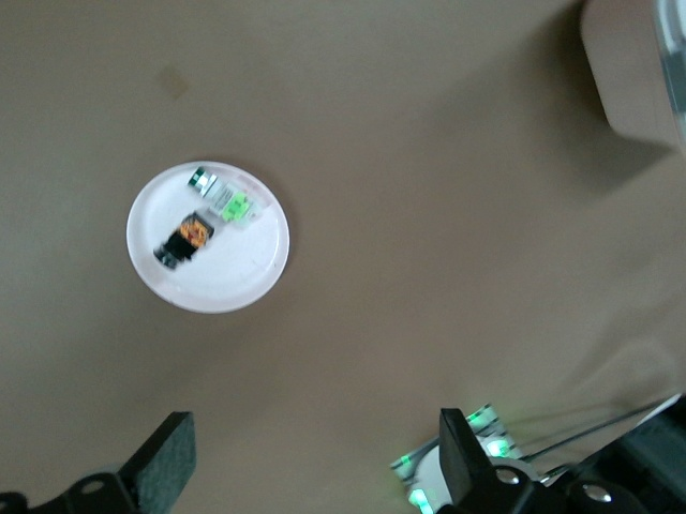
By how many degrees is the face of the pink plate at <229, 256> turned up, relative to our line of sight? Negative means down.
-20
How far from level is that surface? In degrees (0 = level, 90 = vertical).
1°
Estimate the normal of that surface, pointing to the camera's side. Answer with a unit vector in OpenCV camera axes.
[0.18, 0.34, -0.92]
